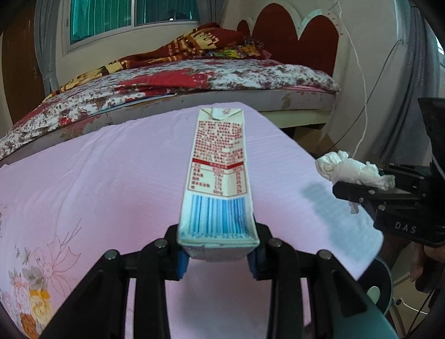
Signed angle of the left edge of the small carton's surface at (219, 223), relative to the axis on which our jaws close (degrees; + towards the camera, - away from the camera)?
3
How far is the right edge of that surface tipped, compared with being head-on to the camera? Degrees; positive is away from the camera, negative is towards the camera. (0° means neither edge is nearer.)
4
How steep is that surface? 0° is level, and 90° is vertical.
7°
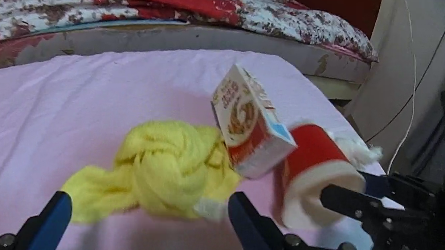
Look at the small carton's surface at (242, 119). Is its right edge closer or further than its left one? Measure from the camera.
Closer
